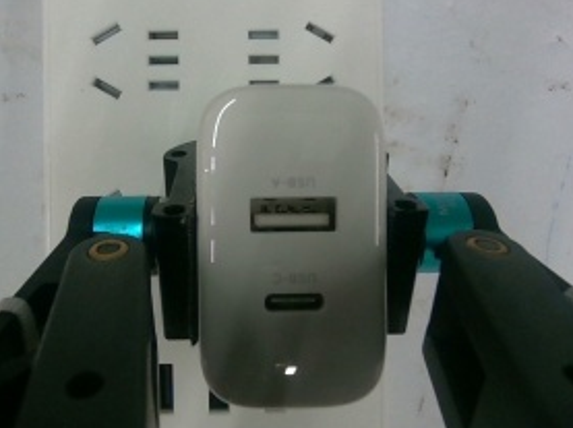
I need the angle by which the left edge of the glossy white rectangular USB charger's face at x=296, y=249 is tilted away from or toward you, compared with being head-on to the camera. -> toward by 4 degrees
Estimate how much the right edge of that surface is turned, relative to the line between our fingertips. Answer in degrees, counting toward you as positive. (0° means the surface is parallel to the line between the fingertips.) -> 4
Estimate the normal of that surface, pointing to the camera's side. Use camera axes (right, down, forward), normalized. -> x=0.05, y=0.05, z=-1.00
